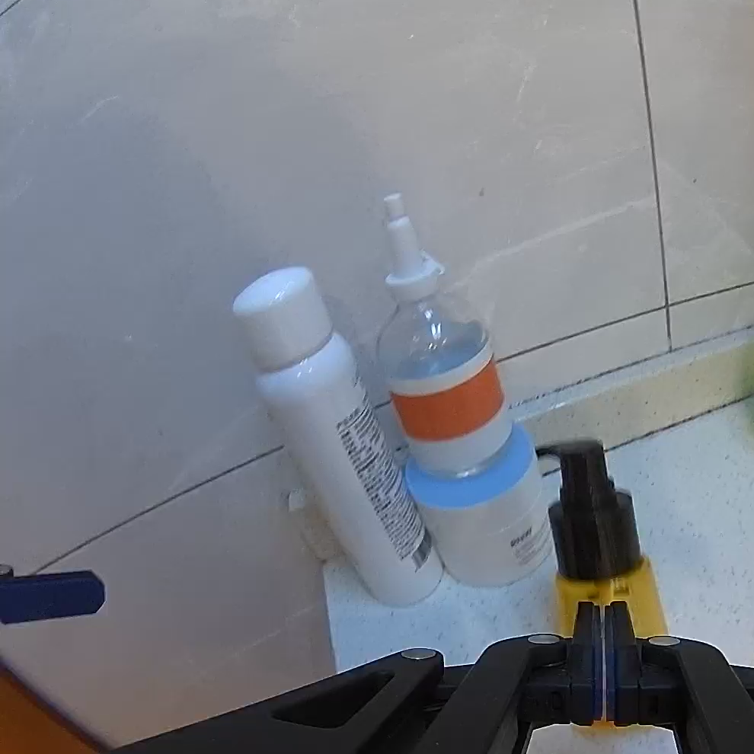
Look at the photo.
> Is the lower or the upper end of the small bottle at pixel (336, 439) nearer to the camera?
upper
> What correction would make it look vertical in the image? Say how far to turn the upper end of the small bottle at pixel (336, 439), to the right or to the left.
turn it right by 24 degrees
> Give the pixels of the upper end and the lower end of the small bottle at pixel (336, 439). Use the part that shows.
(270, 272) and (416, 601)
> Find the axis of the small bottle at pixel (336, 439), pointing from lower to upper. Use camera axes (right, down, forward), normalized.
(-0.32, -0.85, -0.43)
